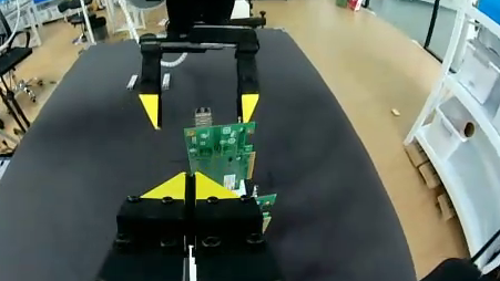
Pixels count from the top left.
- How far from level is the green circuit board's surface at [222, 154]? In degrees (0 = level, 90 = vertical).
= 90°
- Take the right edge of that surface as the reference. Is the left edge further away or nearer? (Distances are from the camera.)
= Nearer
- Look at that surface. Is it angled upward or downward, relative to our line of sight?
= Down
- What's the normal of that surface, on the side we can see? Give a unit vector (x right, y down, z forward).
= x=0.24, y=0.75, z=-0.62
